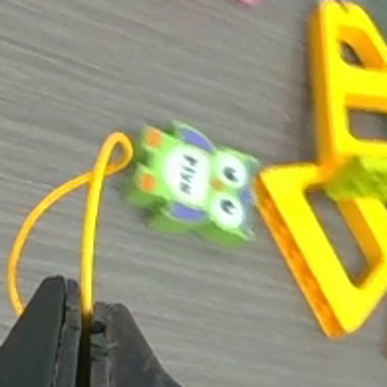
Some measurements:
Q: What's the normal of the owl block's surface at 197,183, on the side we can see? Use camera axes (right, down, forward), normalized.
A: x=0.52, y=-0.34, z=-0.78
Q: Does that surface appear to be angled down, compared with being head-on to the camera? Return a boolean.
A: False
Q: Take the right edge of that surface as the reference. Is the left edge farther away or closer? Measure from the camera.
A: Closer.
